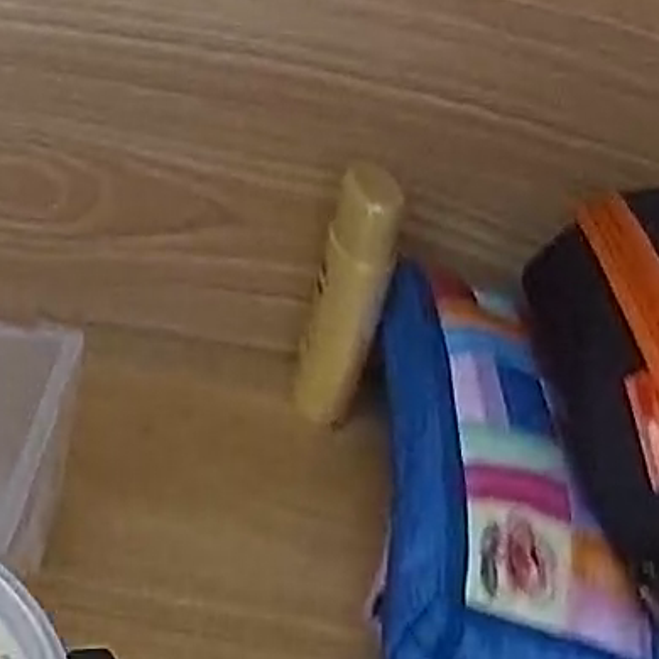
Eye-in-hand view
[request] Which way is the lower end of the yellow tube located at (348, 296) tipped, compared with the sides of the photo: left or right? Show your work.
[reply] Ends: lower (313, 425); upper (377, 166)
Result: Left.
